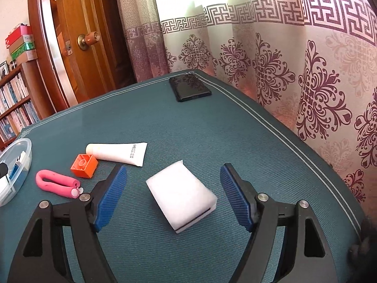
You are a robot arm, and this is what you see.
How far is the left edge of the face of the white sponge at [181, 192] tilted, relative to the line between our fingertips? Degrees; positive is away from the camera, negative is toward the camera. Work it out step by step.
Normal (right, down, forward): (-0.15, -0.68, -0.72)
Line between the fingertips: (0.99, 0.00, 0.11)
Result: 13

